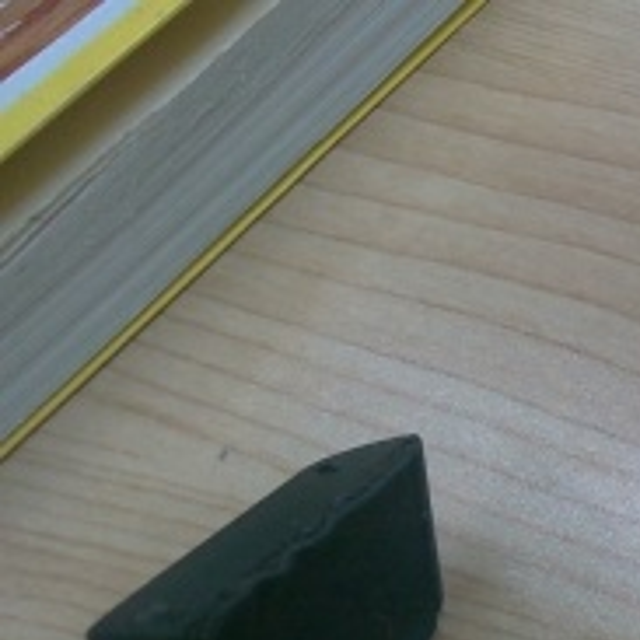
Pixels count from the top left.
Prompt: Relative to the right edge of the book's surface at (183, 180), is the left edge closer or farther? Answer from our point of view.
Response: Closer.

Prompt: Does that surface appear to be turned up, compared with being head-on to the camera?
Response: No.

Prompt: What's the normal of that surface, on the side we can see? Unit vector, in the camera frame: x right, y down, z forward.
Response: x=0.68, y=0.40, z=-0.62

